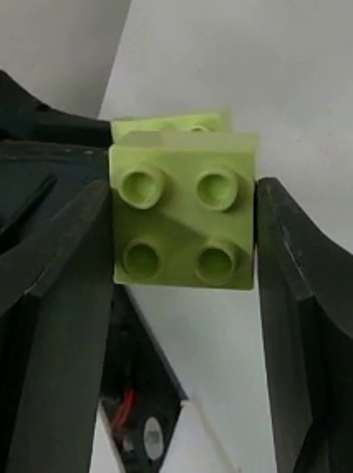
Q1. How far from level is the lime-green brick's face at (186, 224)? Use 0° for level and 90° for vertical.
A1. 59 deg

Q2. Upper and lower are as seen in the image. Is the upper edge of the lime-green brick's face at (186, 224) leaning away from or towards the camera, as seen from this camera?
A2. Towards

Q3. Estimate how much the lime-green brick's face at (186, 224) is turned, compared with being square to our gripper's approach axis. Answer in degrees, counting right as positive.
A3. -5

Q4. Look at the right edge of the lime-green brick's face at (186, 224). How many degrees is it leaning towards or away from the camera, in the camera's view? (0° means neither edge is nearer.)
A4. 6 deg towards

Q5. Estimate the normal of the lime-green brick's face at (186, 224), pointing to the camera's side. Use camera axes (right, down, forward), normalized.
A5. (-0.11, 0.30, -0.95)

